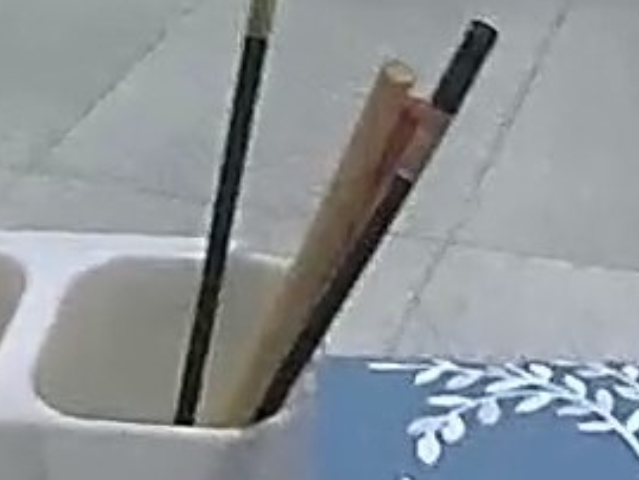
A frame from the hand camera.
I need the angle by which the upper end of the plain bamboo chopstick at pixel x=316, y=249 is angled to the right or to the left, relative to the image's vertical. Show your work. Ends: upper x=410, y=69; lower x=219, y=427
Result: 28° right
